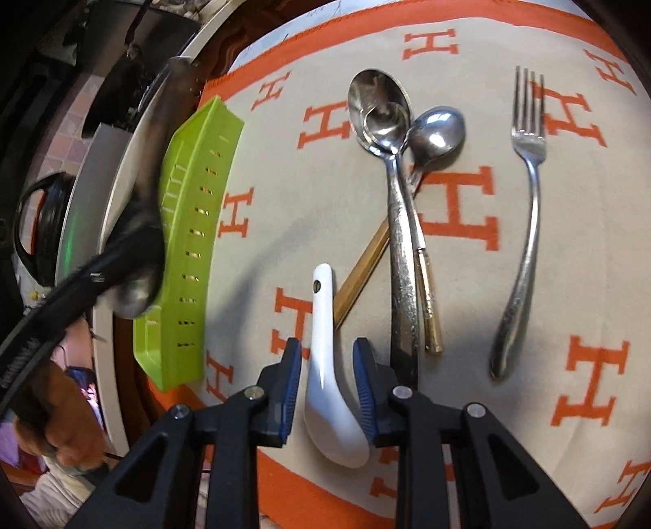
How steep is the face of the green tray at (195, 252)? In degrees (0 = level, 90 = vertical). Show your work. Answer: Normal (right, down, forward): x=0.88, y=0.05, z=-0.47
Up: x=-0.55, y=-0.16, z=-0.82
Result: 84 degrees
